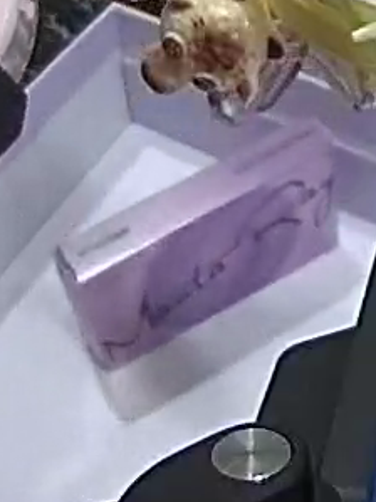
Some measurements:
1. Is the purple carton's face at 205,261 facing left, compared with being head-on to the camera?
No
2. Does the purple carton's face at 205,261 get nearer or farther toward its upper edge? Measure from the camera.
Nearer
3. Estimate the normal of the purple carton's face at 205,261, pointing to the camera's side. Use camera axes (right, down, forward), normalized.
x=0.51, y=0.65, z=-0.57
